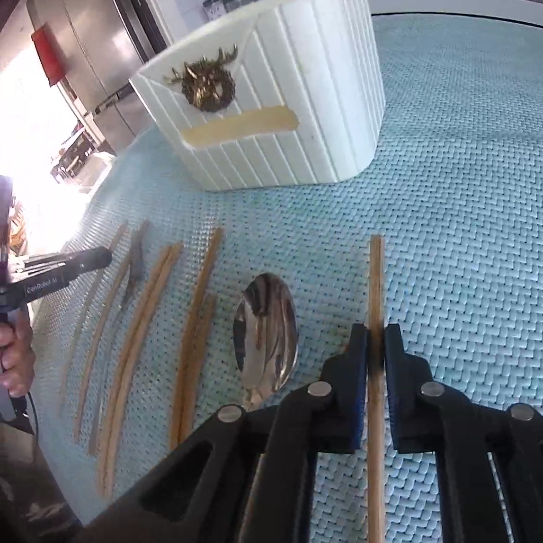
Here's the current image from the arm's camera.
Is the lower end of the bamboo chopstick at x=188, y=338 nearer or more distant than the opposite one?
nearer
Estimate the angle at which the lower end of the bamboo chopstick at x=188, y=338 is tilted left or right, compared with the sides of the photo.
12° left
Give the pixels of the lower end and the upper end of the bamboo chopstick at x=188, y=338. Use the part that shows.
x=174, y=451 and x=220, y=227
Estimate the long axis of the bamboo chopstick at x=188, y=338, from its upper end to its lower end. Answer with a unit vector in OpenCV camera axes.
x=-0.19, y=0.88, z=-0.43
